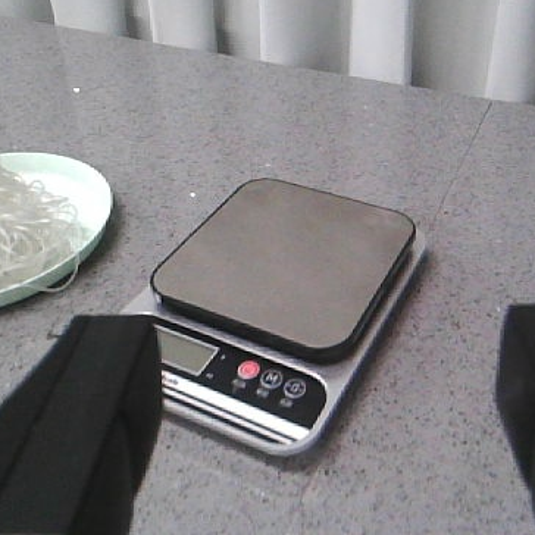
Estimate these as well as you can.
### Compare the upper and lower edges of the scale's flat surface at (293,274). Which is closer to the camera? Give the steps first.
Normal (right, down, forward): x=-0.05, y=-0.76, z=-0.65
Result: lower

